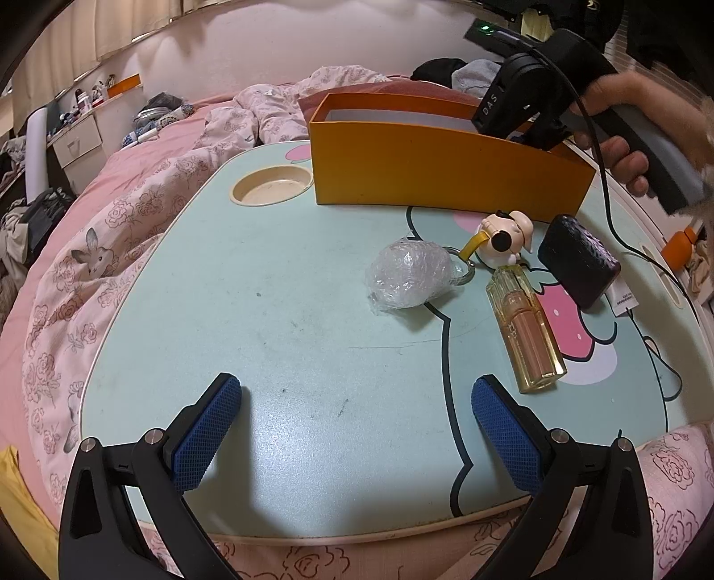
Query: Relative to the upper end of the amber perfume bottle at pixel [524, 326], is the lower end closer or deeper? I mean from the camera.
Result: closer
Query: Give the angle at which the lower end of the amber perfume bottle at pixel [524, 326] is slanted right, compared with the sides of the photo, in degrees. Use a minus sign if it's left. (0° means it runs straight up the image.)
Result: 21
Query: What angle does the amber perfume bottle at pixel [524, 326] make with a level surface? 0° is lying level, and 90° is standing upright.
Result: 1°
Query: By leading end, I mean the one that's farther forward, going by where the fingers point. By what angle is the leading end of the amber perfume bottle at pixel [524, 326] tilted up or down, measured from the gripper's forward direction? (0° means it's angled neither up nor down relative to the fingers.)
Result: up by 38°
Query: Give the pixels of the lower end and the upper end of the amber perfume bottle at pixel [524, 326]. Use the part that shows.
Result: [545, 387] and [499, 267]
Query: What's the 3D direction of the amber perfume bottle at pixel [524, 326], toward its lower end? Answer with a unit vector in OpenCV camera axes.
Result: (0.05, 0.78, -0.62)
